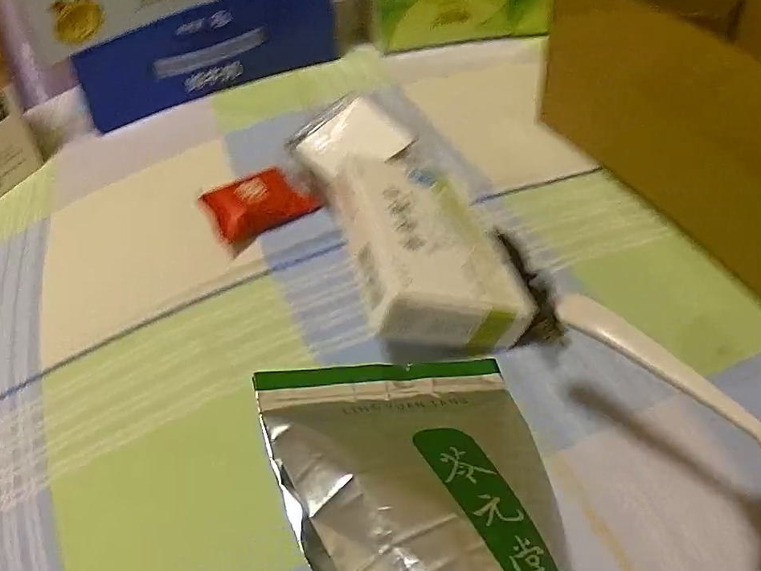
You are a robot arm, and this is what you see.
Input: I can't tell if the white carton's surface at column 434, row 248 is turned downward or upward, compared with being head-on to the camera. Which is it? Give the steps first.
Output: Normal (right, down, forward): x=0.33, y=-0.74, z=-0.59
Result: Upward
